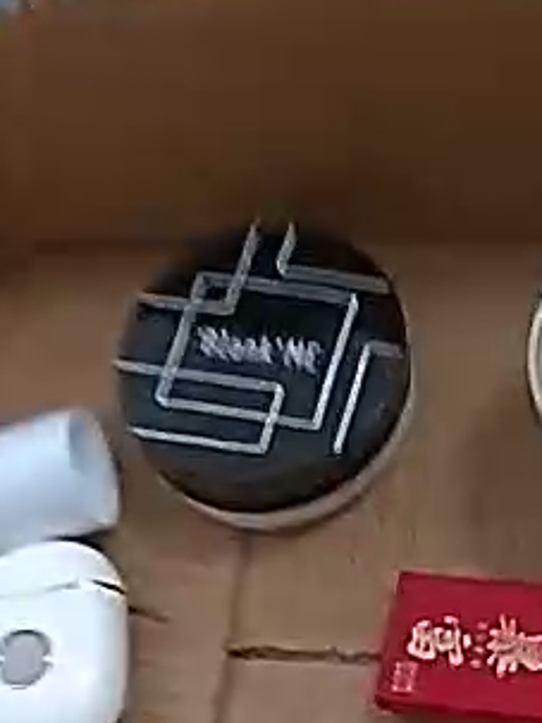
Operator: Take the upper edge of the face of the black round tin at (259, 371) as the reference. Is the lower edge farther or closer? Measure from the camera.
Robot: Closer.
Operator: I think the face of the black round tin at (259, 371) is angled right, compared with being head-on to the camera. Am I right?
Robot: No.
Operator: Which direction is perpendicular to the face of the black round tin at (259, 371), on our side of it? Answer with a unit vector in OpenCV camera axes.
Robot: x=-0.23, y=-0.44, z=-0.87
